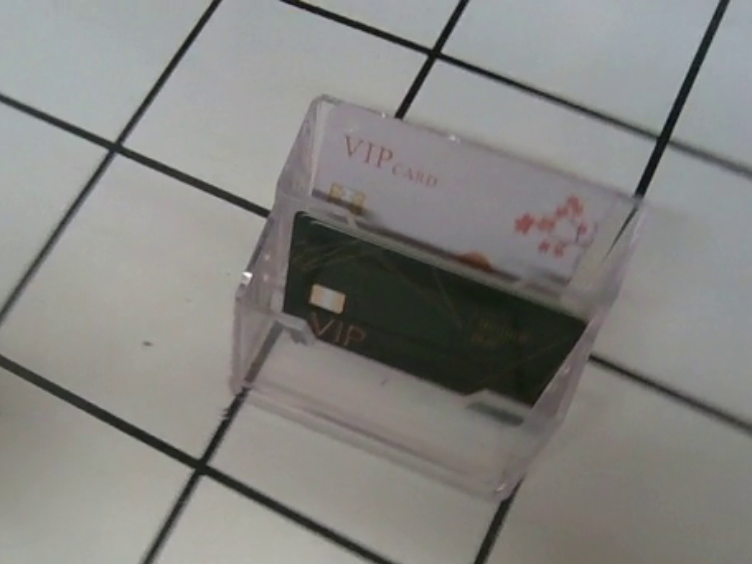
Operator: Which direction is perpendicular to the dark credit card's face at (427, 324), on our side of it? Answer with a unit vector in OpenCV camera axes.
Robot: (-0.30, 0.58, -0.75)
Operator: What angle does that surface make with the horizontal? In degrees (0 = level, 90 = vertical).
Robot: 67°.
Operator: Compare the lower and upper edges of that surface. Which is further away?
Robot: The lower edge.
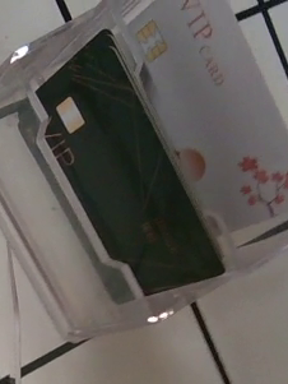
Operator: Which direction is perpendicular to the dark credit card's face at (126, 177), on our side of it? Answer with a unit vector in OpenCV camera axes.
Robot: (-0.49, 0.32, -0.81)
